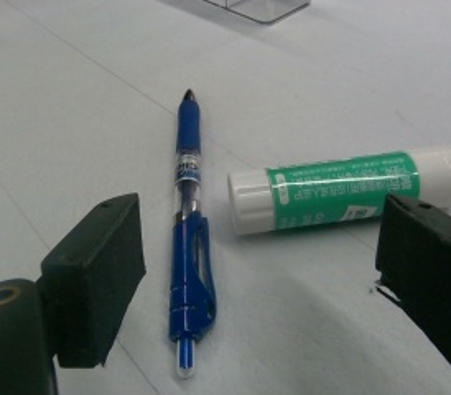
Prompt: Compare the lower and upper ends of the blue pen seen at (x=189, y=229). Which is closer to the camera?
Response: the lower end

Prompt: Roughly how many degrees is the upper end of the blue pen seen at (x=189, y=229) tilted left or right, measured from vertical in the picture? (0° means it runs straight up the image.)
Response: 1 degree left

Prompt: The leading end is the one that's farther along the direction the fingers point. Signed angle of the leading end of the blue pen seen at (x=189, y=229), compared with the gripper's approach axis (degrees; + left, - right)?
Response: 6

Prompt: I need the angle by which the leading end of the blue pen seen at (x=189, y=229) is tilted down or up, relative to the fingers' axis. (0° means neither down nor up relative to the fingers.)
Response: 35 degrees up

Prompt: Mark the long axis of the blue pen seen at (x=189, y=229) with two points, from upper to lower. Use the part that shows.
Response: (x=187, y=91) and (x=192, y=377)

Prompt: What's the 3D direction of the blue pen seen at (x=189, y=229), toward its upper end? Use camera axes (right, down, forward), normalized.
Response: x=-0.08, y=-0.79, z=0.61

